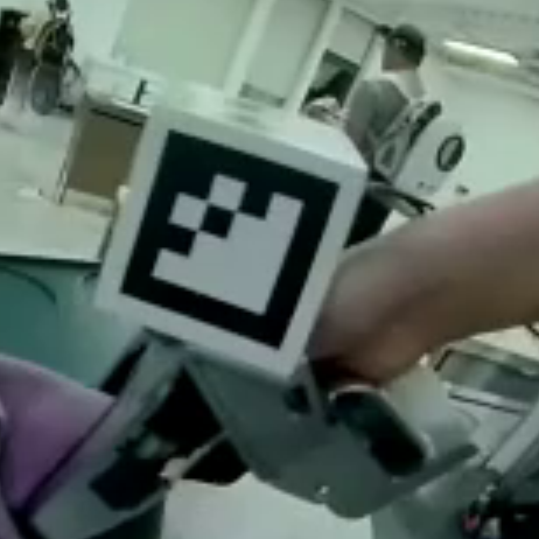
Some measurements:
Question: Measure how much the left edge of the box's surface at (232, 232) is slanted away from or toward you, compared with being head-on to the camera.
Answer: 0°.

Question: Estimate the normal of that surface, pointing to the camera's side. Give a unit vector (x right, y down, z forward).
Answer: x=0.07, y=0.12, z=-0.99

